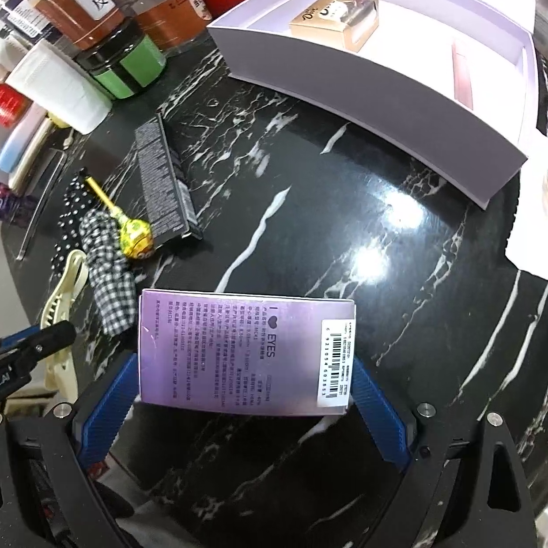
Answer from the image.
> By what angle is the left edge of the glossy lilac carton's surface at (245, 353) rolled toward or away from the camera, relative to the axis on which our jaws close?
away by 2 degrees
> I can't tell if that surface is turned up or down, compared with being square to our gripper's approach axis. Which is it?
up
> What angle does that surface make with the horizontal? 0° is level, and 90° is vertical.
17 degrees
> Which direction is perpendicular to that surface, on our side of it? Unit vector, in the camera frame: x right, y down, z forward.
[0.07, -0.10, -0.99]
